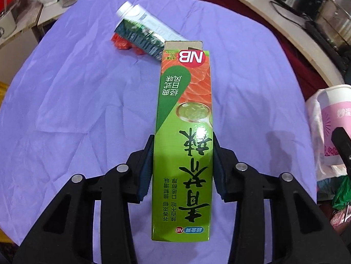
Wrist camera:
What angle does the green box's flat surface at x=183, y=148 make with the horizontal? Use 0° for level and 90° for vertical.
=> 14 degrees.
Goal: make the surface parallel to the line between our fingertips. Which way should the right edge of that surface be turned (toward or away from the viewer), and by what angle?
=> Turn it 1 degree away from the viewer.
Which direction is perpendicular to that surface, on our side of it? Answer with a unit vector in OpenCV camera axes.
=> [-0.04, -0.16, -0.99]
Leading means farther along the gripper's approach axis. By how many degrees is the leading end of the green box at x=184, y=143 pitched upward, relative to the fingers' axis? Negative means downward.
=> 53
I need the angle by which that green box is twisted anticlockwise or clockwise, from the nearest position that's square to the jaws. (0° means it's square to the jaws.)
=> 3 degrees clockwise.
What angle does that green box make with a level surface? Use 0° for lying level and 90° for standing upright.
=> 10 degrees.
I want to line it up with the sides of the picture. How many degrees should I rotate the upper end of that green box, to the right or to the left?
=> Turn it 2 degrees left.
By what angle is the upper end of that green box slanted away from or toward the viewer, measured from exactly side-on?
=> 8 degrees away.
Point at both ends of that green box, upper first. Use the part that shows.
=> x=187, y=41 and x=180, y=242
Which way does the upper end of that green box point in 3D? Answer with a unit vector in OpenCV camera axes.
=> [0.05, -0.99, 0.16]
